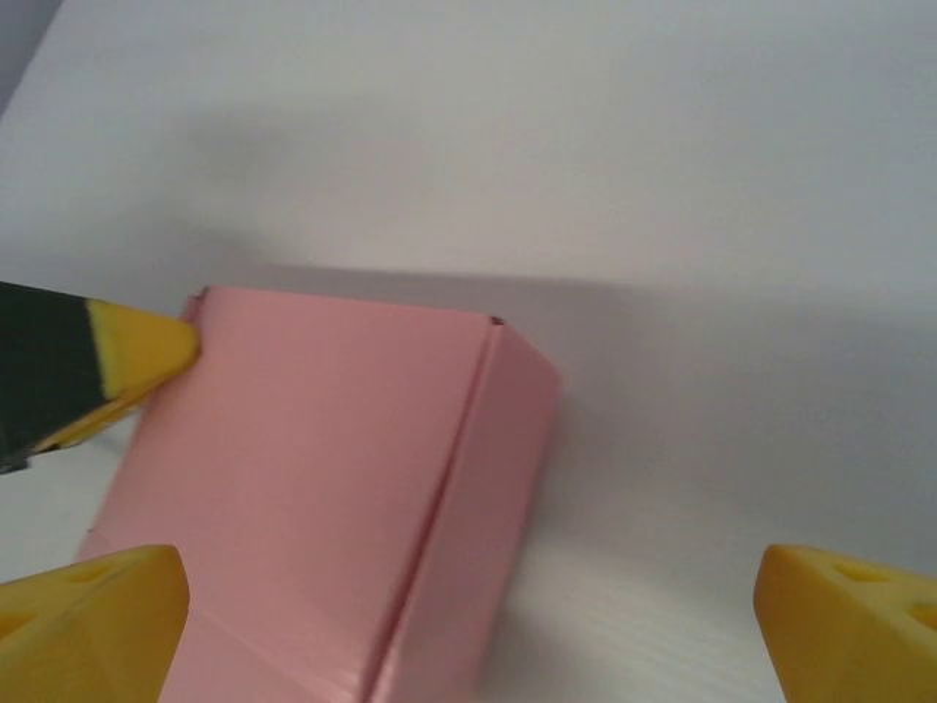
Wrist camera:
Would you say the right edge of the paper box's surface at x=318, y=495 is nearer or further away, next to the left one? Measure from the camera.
nearer
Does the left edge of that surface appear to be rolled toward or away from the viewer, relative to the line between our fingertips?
away
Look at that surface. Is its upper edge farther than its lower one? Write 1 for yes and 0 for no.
1
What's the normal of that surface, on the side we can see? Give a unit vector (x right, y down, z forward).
x=-0.51, y=-0.34, z=-0.79
